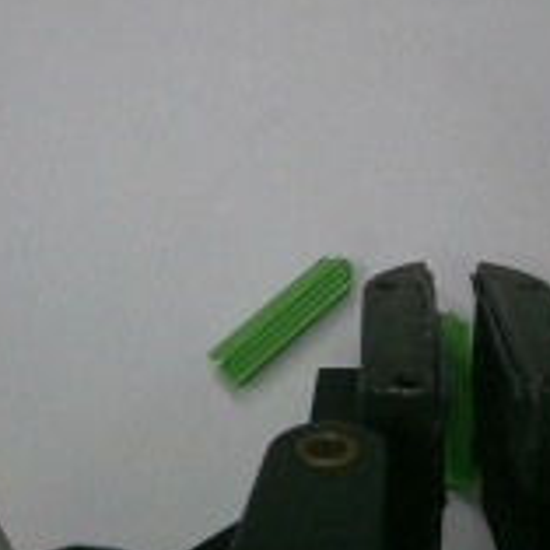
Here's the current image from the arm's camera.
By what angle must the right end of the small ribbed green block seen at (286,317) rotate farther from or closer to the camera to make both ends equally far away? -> Turn it closer to the camera by 5°
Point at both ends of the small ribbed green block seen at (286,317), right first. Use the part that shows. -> (348,264) and (221,372)
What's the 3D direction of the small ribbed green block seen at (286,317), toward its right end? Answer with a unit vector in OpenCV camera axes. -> [0.76, -0.64, 0.10]
